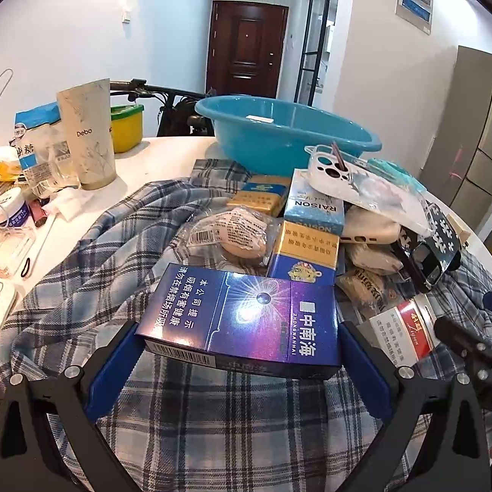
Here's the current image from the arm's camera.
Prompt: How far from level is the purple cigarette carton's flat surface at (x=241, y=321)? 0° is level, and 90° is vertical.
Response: 3 deg.

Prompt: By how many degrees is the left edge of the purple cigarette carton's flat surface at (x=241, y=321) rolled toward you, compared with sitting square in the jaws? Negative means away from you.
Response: 1

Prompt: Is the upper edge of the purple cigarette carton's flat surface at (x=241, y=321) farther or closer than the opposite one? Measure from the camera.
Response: Farther.

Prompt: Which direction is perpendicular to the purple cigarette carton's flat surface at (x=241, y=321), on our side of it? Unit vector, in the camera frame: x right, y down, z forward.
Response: (0.05, -0.74, -0.67)

